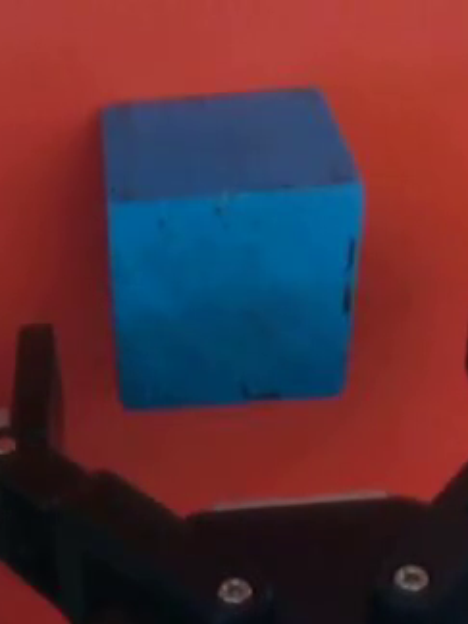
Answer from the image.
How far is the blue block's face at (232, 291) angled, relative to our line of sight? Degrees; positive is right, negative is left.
9
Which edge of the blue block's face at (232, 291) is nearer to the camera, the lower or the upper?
upper
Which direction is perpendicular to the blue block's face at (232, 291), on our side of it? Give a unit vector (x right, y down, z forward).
x=0.13, y=0.52, z=-0.84
